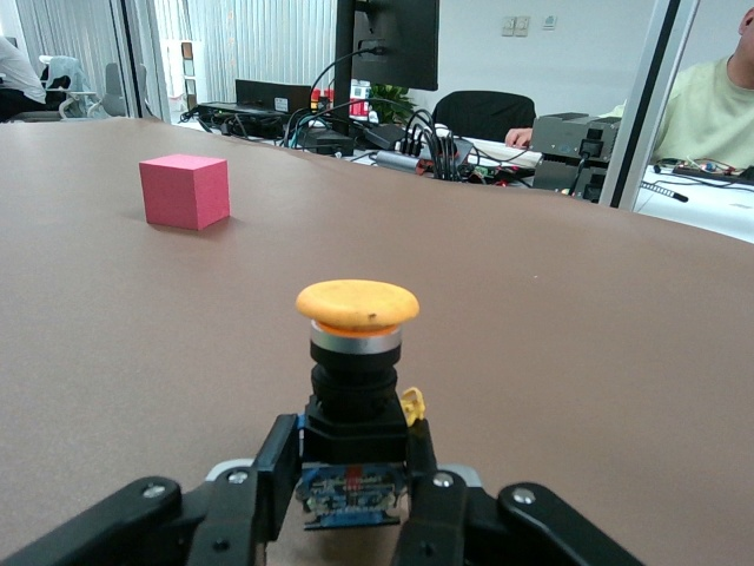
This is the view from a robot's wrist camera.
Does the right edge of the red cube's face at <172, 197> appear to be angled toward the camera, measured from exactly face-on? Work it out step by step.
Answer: Normal (right, down, forward): [-0.24, 0.38, -0.89]
Result: Yes
